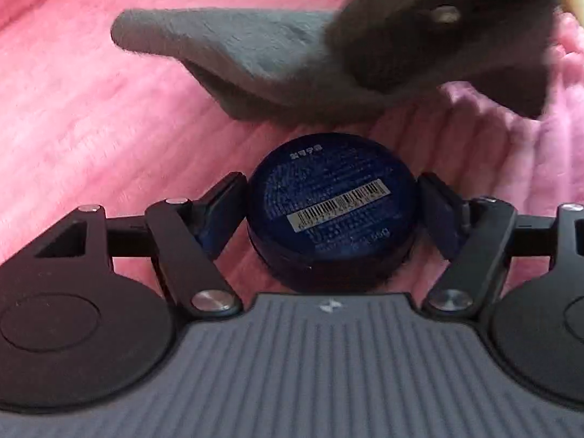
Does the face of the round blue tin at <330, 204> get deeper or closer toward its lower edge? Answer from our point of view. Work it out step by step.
Normal (right, down, forward): x=-0.10, y=-0.42, z=-0.90
Result: closer
